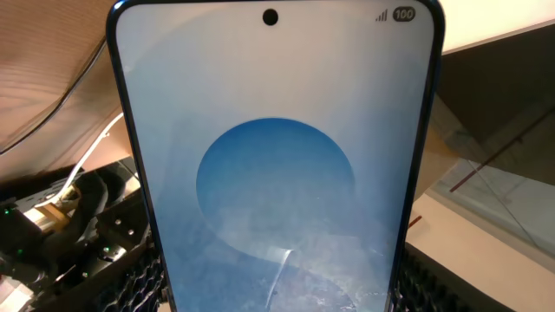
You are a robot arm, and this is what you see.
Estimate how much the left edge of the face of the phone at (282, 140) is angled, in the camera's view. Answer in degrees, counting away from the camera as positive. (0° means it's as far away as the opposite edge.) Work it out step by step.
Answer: Normal (right, down, forward): x=-0.04, y=0.38, z=-0.92
Result: 1
